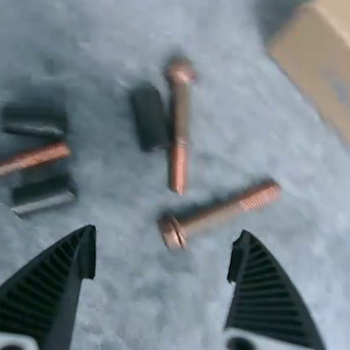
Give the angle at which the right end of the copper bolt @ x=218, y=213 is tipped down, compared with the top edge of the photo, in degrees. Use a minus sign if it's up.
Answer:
-23
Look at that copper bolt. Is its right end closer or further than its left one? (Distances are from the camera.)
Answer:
further
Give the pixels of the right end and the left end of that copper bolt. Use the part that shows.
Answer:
x=280, y=187 and x=162, y=236
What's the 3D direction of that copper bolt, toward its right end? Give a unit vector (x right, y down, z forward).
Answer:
x=0.89, y=-0.36, z=0.26
